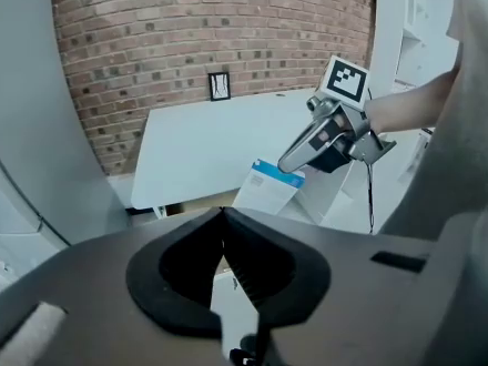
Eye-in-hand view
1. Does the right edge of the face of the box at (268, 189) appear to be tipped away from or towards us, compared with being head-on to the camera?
Towards us
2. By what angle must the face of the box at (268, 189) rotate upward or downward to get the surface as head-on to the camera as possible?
Turn it 39 degrees upward
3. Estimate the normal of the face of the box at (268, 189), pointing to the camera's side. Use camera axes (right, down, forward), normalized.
[-0.25, 0.60, -0.76]
